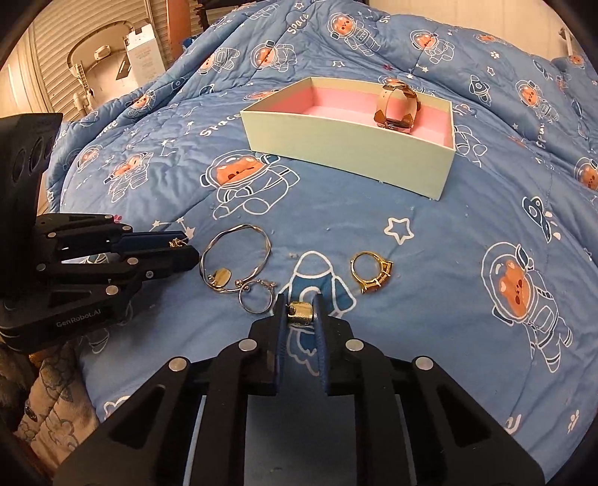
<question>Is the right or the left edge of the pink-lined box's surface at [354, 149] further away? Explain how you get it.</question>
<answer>Normal (right, down, forward): (-0.51, 0.70, -0.49)
Result: left</answer>
